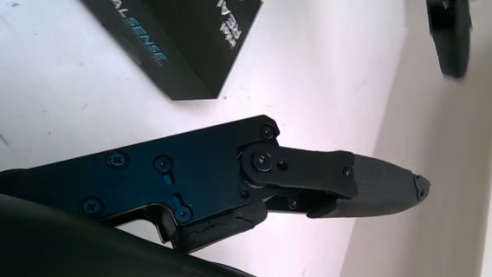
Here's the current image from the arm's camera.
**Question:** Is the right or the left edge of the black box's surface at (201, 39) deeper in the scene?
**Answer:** Right

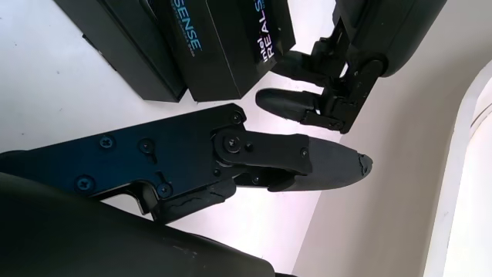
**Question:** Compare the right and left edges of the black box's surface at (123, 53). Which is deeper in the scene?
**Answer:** Left

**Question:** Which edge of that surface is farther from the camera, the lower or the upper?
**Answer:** Lower

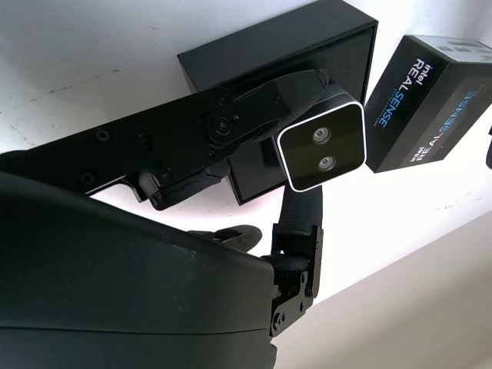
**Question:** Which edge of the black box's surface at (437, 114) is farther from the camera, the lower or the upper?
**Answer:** Lower

